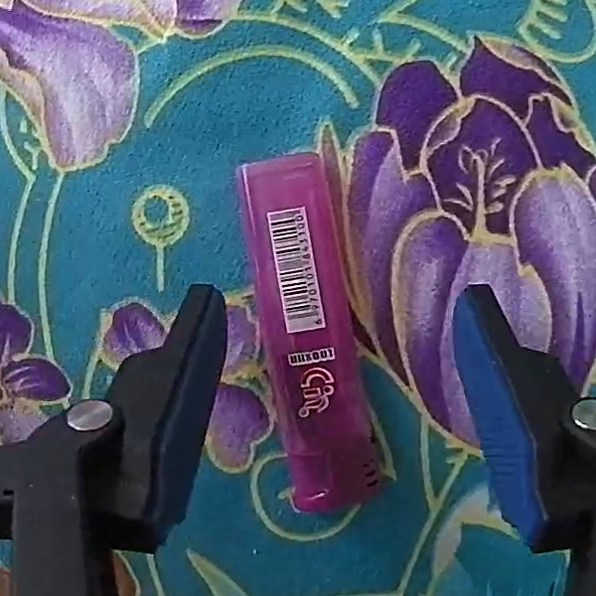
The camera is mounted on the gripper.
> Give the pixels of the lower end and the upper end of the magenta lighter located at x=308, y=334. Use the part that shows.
x=340, y=511 and x=278, y=156
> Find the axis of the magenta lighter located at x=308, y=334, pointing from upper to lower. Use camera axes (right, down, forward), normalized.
(0.16, 0.99, 0.04)
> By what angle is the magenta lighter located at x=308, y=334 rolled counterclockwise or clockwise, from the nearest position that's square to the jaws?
Counterclockwise by 11 deg.
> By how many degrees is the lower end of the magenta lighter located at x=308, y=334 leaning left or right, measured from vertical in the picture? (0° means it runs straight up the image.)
Right by 10 deg.
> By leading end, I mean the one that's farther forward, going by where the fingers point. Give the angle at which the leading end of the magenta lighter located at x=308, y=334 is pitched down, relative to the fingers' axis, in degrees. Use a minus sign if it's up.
-63
